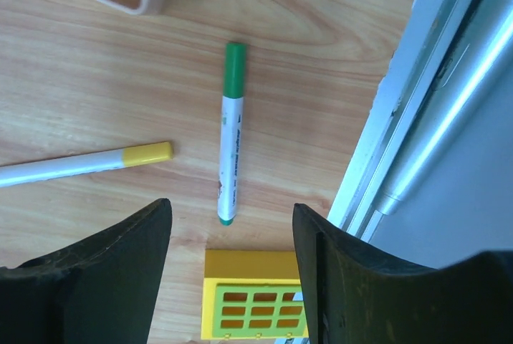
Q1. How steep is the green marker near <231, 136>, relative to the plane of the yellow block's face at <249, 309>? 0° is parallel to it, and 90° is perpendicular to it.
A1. 0 degrees.

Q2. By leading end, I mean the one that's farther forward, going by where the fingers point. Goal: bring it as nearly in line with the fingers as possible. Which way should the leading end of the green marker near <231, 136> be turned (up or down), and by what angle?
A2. Turn it down by 63 degrees.

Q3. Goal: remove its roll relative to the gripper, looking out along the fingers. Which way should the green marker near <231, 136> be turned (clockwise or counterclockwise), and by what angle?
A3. Turn it counterclockwise by 5 degrees.

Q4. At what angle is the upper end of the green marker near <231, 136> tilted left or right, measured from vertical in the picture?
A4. Right by 3 degrees.

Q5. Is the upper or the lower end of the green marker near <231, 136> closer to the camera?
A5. Upper.

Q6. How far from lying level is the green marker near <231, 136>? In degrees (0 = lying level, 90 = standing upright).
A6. 2 degrees.

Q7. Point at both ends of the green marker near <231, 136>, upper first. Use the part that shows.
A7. <236, 42> and <225, 225>

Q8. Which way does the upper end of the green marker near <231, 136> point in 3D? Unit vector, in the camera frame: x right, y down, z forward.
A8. x=0.09, y=-0.91, z=-0.40

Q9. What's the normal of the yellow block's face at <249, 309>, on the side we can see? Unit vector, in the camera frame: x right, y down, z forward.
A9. x=0.14, y=0.41, z=-0.90

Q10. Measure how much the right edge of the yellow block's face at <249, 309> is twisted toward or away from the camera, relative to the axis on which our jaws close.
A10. Away by 6 degrees.

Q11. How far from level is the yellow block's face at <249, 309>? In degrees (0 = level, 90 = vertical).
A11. 2 degrees.

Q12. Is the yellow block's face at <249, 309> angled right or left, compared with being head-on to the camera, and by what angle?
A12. Right by 10 degrees.

